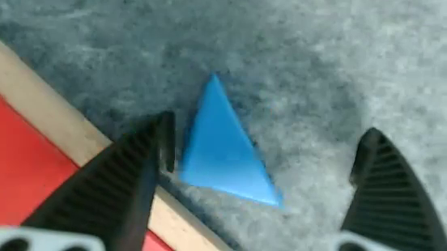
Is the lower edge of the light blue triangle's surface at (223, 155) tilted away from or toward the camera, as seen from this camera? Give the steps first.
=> Normal (right, down, forward): x=0.11, y=0.18, z=-0.98
Result: Away from the camera
